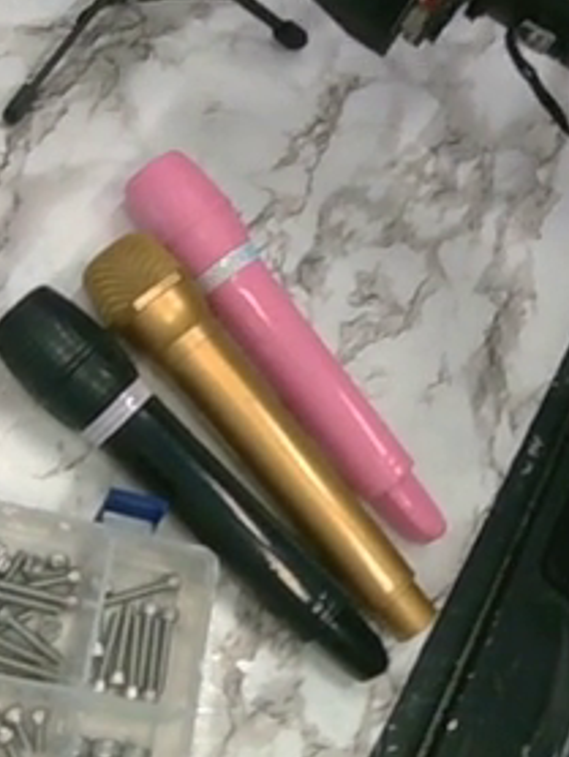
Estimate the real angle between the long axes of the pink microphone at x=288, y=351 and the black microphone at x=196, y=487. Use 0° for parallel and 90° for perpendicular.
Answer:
10 deg
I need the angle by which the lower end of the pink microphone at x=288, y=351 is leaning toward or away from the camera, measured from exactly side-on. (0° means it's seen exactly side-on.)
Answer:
away from the camera by 3 deg
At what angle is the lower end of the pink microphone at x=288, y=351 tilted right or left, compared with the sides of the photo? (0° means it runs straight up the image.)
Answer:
right by 36 deg
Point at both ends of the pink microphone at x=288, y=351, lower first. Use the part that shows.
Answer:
x=429, y=543 and x=151, y=162
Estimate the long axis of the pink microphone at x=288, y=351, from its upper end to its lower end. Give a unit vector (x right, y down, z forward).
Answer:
(0.59, 0.80, 0.07)
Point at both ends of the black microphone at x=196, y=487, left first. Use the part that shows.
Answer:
x=13, y=308 and x=384, y=669
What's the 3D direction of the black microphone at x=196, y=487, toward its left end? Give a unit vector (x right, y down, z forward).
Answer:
(-0.70, -0.70, -0.17)
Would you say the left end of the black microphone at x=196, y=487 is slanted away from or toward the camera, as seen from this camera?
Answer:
toward the camera
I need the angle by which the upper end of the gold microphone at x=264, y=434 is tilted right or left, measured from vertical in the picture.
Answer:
left by 40 deg
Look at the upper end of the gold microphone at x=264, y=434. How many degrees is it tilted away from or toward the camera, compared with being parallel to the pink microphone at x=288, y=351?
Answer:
toward the camera by 2 deg
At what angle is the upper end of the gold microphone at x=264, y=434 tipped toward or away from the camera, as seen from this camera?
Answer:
toward the camera by 7 deg
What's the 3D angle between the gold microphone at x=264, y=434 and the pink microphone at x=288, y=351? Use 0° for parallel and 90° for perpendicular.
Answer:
4 deg
